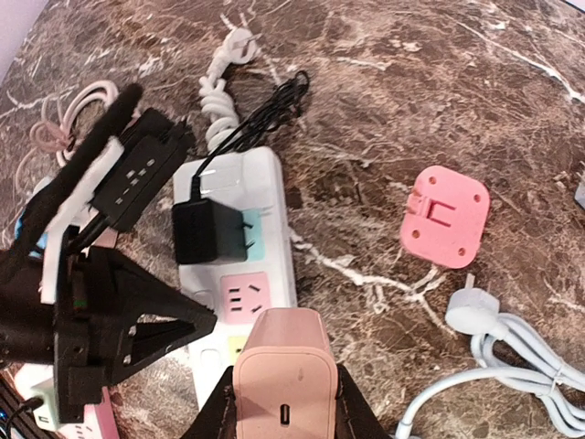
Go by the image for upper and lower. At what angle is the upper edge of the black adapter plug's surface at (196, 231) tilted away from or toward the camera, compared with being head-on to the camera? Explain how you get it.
Normal (right, down, forward): (-0.18, -0.14, -0.97)
Result: 7 deg away

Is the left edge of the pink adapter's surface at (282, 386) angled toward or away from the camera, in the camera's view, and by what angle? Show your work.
Normal (right, down, forward): (-0.04, -0.05, -1.00)
Result: 5 deg away

